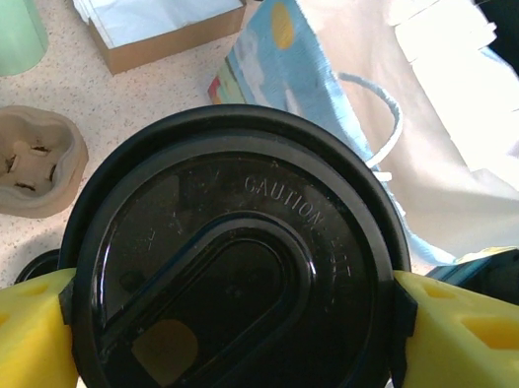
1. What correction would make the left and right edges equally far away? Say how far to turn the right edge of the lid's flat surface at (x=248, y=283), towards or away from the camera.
Turn it 4 deg towards the camera.
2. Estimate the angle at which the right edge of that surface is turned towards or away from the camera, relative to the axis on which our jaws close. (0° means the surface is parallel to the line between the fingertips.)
2 deg away.
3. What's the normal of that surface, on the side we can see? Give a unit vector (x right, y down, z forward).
x=0.09, y=0.00, z=-1.00
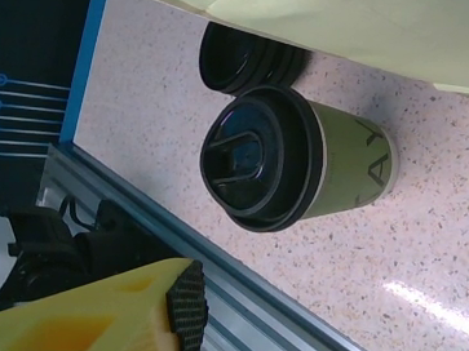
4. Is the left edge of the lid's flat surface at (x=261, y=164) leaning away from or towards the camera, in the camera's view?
Away.
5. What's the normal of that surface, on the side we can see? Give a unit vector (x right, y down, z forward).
x=-0.77, y=-0.03, z=-0.63
